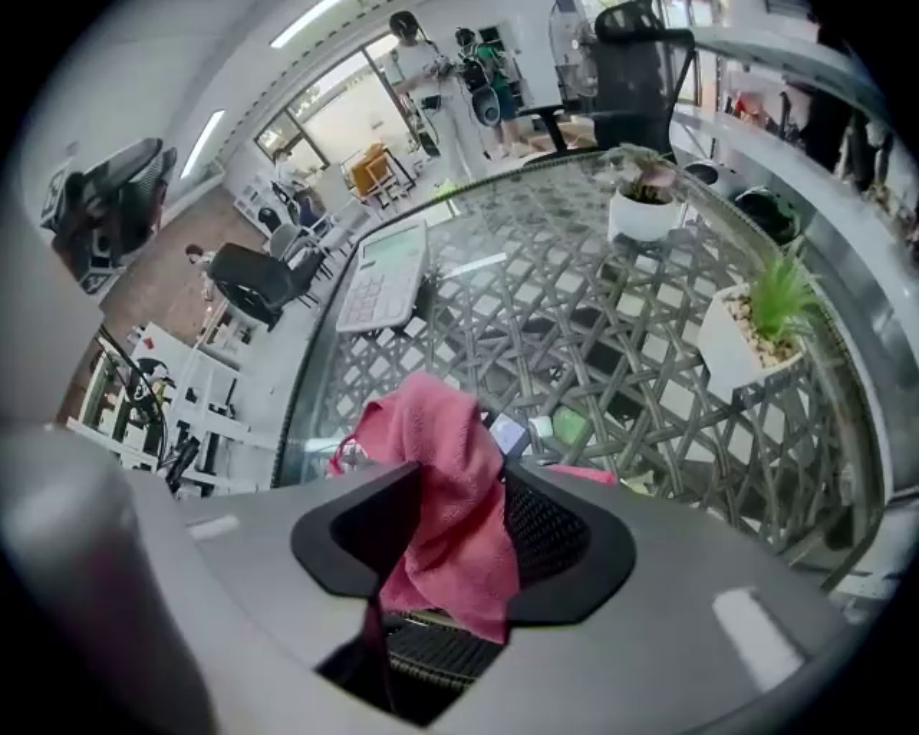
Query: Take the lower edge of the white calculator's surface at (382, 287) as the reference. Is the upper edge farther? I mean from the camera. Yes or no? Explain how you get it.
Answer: Normal (right, down, forward): (-0.40, -0.26, -0.88)
Result: Yes
